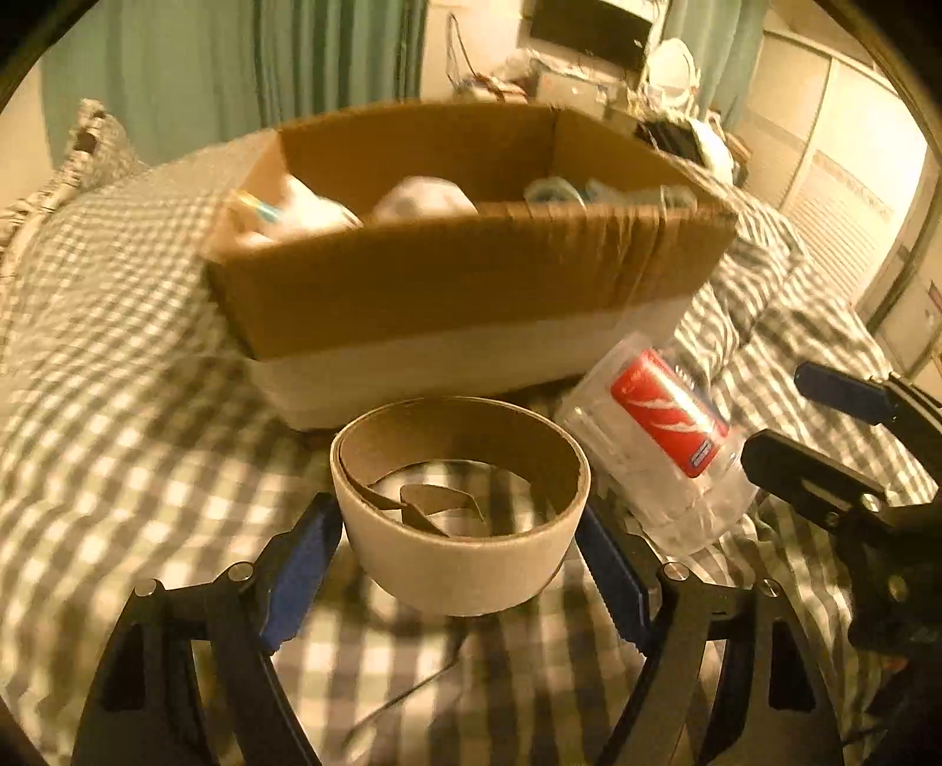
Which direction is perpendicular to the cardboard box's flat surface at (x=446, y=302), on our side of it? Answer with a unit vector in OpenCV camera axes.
(0.29, 0.76, -0.58)
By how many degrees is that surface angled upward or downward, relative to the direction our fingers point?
down by 40°
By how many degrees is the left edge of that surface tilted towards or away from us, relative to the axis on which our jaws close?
towards by 16°
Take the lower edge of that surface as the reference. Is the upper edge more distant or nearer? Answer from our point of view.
nearer
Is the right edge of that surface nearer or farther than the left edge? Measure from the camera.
farther
